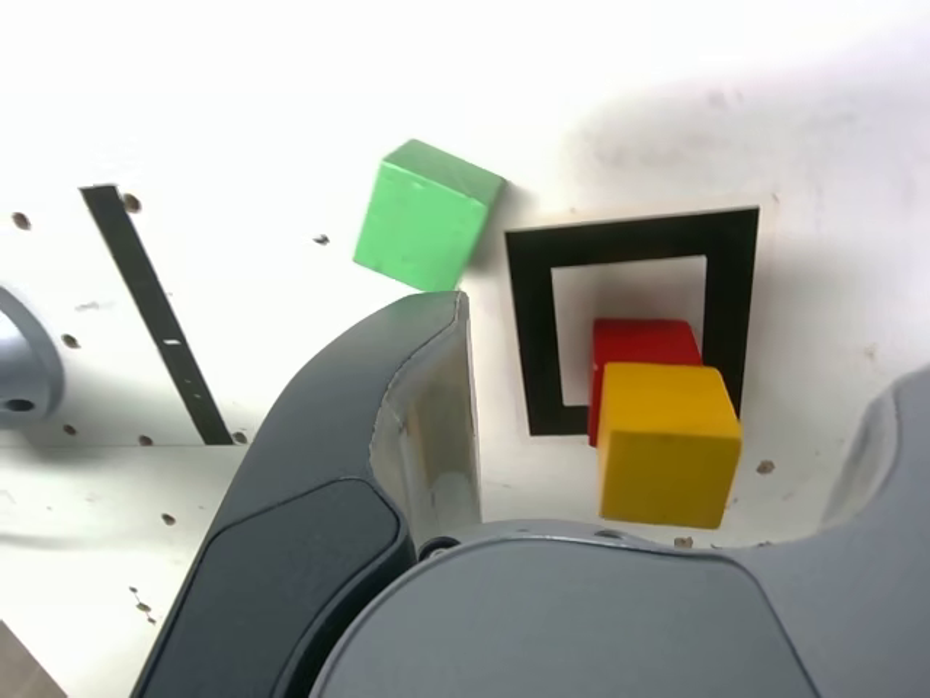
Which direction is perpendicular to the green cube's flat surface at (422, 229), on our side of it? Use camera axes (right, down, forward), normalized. (-0.15, 0.48, -0.86)
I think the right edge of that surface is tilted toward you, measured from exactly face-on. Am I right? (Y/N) Y
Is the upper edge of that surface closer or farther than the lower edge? closer
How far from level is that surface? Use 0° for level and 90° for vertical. 2°
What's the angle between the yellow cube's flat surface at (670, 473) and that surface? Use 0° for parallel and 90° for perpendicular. 1°
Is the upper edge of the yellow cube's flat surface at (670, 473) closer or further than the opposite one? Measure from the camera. closer
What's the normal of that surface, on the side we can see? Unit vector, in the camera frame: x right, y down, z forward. (-0.16, 0.47, -0.87)
